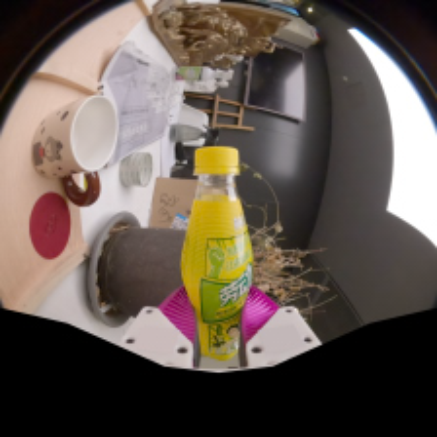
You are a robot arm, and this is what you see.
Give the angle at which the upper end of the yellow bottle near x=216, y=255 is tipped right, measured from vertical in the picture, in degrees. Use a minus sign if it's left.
0
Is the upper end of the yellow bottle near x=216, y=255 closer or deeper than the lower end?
closer
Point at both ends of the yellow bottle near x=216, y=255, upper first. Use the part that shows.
x=217, y=147 and x=216, y=360
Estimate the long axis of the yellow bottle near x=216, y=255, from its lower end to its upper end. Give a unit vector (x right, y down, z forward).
x=0.01, y=-0.99, z=-0.10
